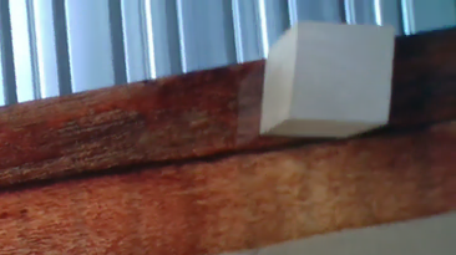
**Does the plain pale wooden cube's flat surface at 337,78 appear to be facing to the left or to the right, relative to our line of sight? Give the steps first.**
Normal (right, down, forward): x=0.23, y=-0.17, z=-0.96
Result: to the right

